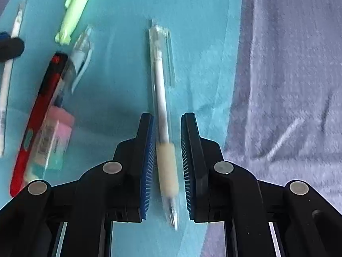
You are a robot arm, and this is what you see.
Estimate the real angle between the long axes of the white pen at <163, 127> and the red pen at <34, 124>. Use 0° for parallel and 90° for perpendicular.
23°
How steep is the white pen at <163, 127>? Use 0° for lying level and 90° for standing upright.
2°
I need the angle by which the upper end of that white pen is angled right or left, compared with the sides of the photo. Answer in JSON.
{"direction": "left", "degrees": 5}
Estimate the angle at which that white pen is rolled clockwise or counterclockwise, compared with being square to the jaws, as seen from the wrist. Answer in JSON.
{"direction": "counterclockwise", "degrees": 8}
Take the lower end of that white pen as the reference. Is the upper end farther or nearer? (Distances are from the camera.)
farther
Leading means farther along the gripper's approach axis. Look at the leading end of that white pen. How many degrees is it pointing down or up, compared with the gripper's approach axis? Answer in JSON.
{"direction": "up", "degrees": 45}
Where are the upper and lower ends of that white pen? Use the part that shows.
<154, 24> and <174, 229>
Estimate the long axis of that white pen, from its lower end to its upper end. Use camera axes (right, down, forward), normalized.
[-0.10, -0.97, 0.22]
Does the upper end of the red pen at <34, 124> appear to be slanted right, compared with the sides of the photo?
yes
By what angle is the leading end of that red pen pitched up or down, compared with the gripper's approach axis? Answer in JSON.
{"direction": "up", "degrees": 51}
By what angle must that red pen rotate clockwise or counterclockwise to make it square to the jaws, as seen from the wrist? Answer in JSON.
{"turn": "counterclockwise", "degrees": 21}
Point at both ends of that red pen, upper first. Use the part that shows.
<63, 53> and <12, 196>
